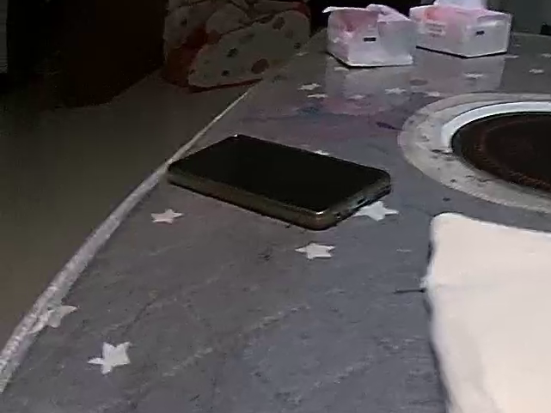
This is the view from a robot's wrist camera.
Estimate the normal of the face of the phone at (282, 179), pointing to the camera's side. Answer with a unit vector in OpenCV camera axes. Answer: [-0.11, -0.90, -0.42]
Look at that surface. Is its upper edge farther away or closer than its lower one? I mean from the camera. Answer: Farther away.
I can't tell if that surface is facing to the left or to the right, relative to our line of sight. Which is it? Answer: Left.
